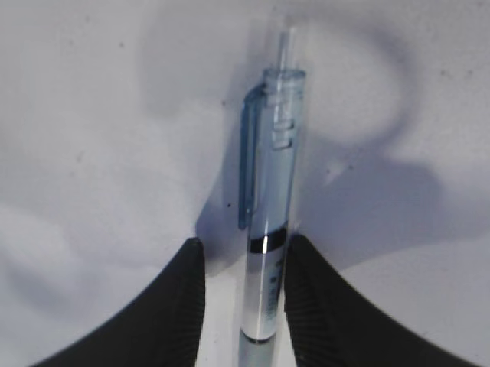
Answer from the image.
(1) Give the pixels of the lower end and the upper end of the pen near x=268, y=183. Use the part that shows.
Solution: x=258, y=344 and x=278, y=26
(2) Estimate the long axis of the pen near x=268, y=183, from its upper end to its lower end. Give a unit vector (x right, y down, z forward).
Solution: [-0.04, 0.92, 0.38]
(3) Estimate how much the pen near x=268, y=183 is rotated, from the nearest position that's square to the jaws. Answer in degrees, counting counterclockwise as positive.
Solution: -2
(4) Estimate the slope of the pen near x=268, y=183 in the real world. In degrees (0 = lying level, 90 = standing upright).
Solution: 3°.
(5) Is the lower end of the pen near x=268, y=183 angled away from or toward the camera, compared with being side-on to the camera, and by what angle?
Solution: 27° away.
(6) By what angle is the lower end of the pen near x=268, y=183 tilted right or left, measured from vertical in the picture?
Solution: 4° left.
